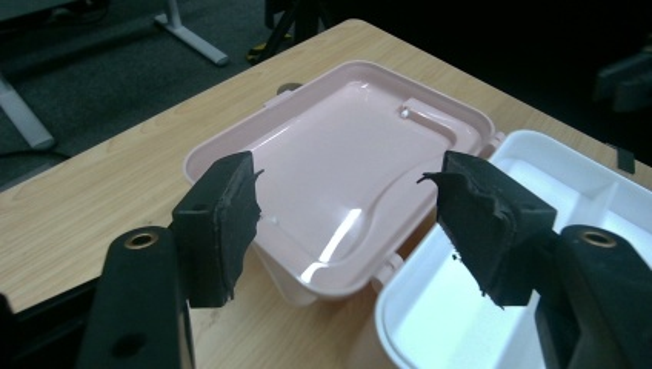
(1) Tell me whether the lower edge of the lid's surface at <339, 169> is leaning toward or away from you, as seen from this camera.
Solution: Toward me.
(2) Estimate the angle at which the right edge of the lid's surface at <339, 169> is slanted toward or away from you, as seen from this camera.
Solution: 2 degrees away from me.
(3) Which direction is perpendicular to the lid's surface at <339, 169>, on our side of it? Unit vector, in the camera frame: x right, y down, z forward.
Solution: x=0.00, y=-0.62, z=-0.79
